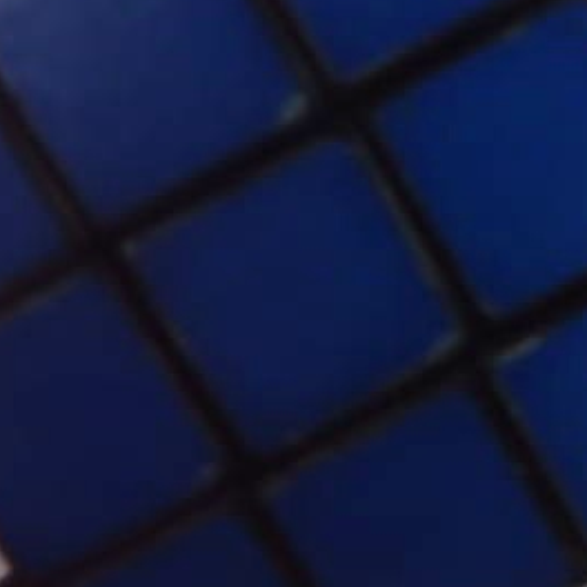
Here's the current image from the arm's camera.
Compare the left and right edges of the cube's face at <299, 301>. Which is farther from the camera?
the left edge
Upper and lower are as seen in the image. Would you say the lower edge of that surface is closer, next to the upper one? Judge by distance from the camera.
no
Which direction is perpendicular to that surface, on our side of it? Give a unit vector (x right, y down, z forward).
(-0.22, 0.30, -0.93)
